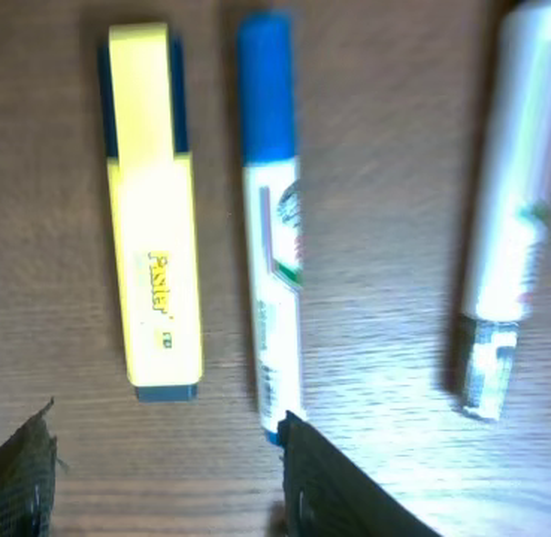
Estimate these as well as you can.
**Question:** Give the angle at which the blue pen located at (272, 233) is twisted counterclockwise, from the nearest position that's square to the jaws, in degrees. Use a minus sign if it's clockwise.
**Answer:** 7

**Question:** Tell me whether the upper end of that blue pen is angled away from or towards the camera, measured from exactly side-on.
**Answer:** towards

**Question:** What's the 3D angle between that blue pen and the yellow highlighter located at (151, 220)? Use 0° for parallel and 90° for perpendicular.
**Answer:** 3°

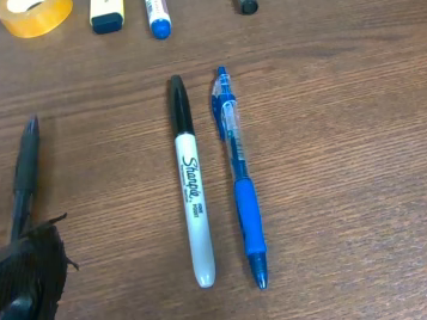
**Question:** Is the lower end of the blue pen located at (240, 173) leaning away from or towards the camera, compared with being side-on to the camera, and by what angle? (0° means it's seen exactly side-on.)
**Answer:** towards by 30°

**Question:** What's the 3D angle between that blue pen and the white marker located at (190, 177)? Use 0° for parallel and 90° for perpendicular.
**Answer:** 2°

